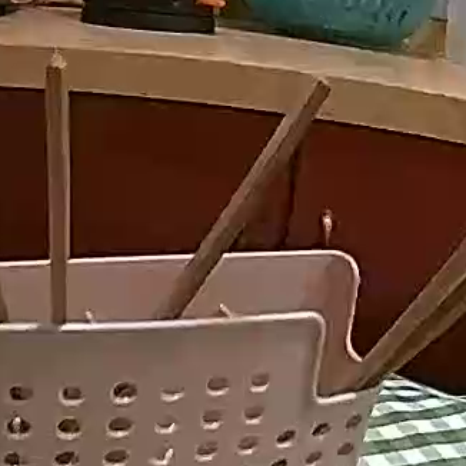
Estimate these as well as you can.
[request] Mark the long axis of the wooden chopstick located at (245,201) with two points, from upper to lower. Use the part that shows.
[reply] (326,79) and (160,322)
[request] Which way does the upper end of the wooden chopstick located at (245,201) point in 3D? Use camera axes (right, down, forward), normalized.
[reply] [0.57, -0.79, -0.21]
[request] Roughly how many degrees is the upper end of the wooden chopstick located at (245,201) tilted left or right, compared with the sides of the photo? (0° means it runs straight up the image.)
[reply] 34° right
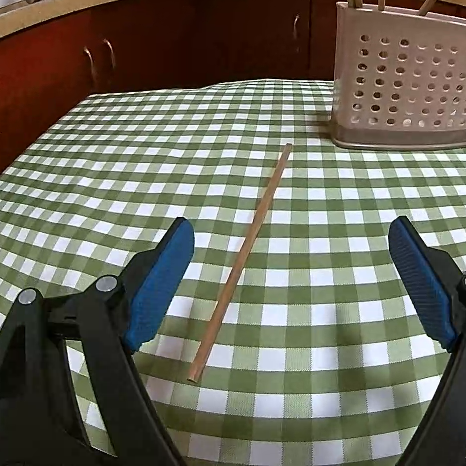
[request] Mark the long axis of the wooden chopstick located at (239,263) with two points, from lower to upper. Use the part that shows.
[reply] (190,381) and (290,143)
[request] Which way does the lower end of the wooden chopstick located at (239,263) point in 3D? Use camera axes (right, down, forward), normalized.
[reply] [-0.35, 0.72, -0.60]
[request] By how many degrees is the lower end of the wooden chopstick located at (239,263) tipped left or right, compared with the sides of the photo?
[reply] 23° left
